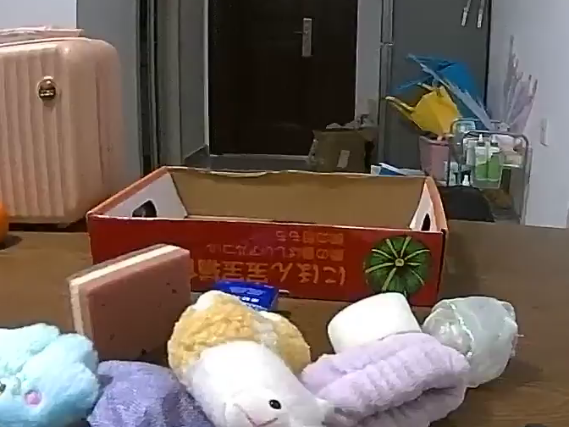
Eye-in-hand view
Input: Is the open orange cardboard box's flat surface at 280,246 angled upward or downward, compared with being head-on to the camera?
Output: Down.
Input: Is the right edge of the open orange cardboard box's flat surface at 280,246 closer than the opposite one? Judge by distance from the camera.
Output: Yes.
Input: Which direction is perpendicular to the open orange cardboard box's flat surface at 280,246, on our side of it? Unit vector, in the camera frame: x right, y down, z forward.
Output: [-0.15, 0.31, -0.94]
